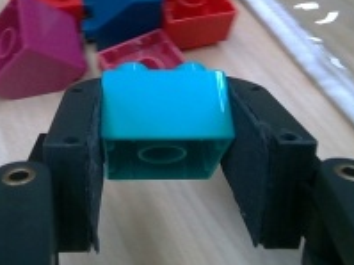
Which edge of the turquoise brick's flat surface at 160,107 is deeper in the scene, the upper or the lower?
Upper.

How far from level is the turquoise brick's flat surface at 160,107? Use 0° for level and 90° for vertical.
6 deg.

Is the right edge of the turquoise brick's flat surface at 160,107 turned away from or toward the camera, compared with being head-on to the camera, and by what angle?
2 deg away.

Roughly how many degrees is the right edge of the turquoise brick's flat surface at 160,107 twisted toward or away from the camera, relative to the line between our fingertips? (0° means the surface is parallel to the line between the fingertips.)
3 deg toward.

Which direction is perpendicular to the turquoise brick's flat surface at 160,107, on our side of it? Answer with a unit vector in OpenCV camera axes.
x=0.07, y=-0.40, z=-0.91

